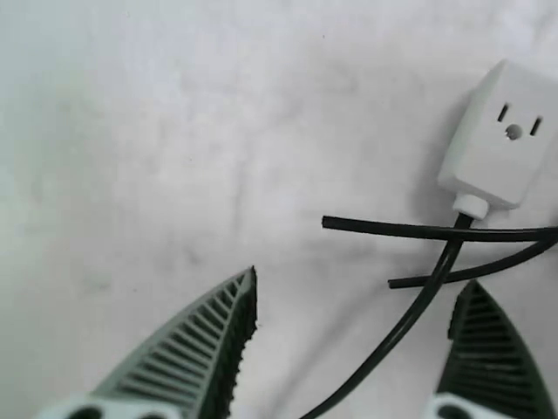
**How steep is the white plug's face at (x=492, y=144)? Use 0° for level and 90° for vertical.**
4 degrees

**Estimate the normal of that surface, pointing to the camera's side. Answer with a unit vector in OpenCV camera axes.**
(-0.14, 0.03, -0.99)

